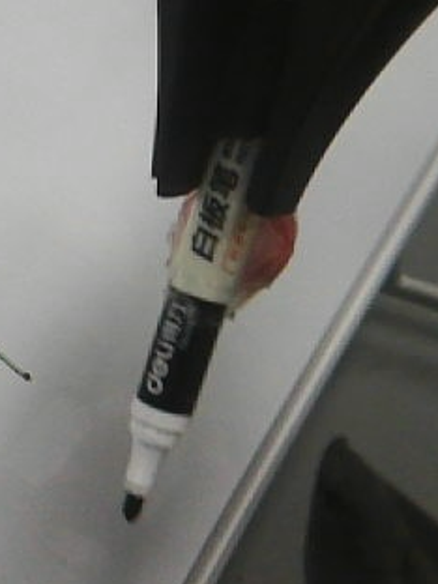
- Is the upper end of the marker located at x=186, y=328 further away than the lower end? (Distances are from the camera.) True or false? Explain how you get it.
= Ends: upper x=245, y=138; lower x=127, y=519
Axis, lower to upper (right, down, forward): (0.29, -0.92, -0.26)
Result: False.
